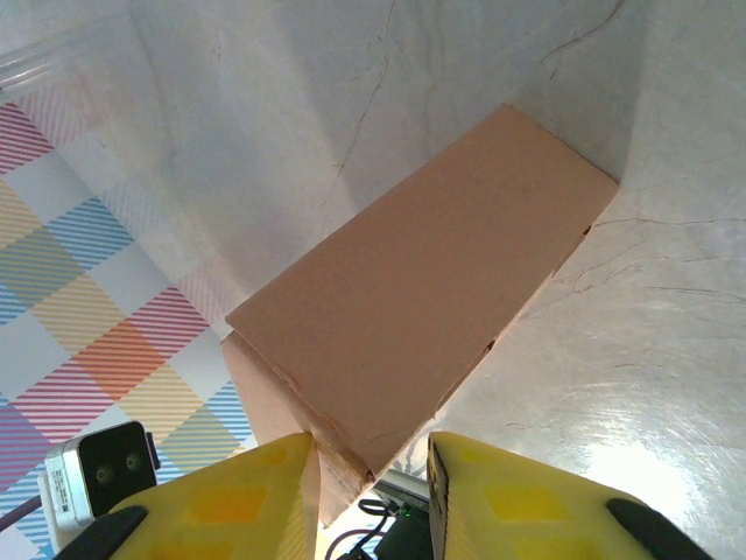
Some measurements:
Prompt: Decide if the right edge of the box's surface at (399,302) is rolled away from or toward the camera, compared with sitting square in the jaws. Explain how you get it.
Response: Normal (right, down, forward): (0.14, -0.48, -0.87)
Line between the fingertips: (1.00, -0.01, 0.00)
Result: away

